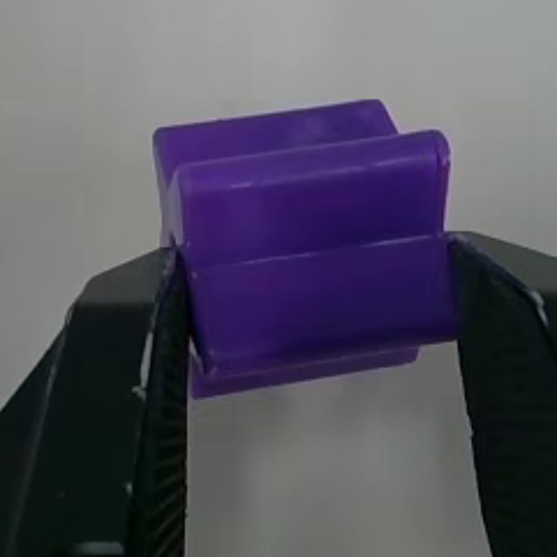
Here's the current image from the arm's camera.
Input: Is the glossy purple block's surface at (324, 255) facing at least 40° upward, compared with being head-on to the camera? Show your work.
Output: Normal (right, down, forward): (0.13, -0.31, -0.94)
Result: no
